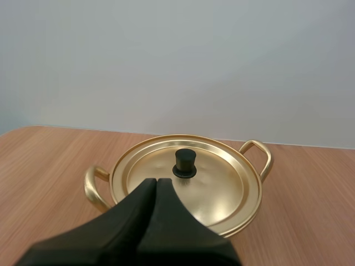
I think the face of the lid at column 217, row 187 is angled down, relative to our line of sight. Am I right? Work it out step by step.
Normal (right, down, forward): (0.17, -0.87, -0.47)
Result: No
